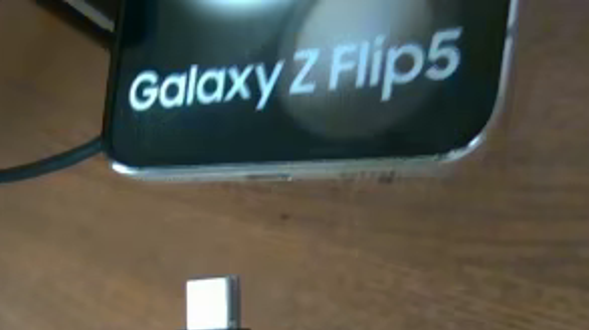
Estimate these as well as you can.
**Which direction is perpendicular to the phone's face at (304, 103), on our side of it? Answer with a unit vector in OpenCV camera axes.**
(-0.41, -0.29, -0.87)

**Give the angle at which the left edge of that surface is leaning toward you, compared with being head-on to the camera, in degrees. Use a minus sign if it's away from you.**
-25

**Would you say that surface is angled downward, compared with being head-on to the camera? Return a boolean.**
False

